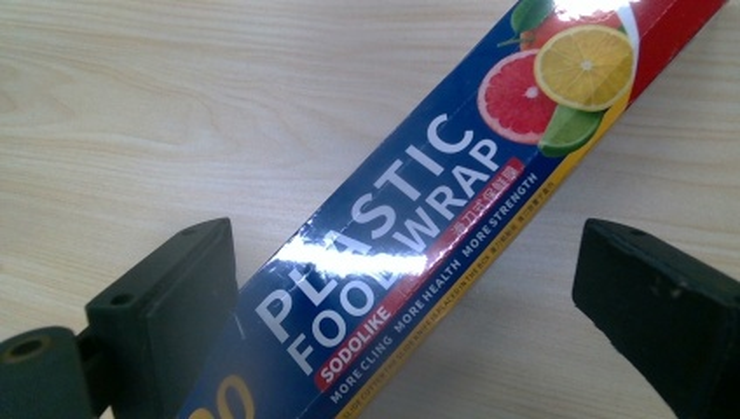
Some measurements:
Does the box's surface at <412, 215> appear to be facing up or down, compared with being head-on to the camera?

up

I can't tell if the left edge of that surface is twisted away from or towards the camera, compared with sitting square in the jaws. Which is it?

away

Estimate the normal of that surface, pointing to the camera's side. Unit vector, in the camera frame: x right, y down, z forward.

x=-0.18, y=-0.23, z=-0.96

